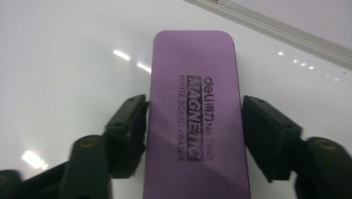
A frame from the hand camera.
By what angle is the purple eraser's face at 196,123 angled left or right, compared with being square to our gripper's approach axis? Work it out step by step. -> Normal (right, down, forward): x=-0.02, y=-0.29, z=-0.96
Fingers: x=-0.01, y=-0.31, z=0.95
Result: 2° left
